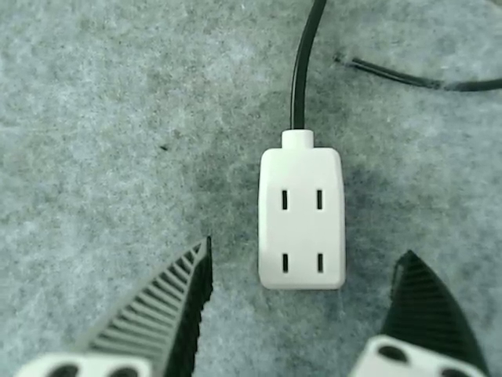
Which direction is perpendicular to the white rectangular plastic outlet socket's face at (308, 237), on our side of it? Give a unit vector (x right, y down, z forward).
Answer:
x=-0.07, y=-0.09, z=-0.99
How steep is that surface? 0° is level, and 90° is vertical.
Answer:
5 deg
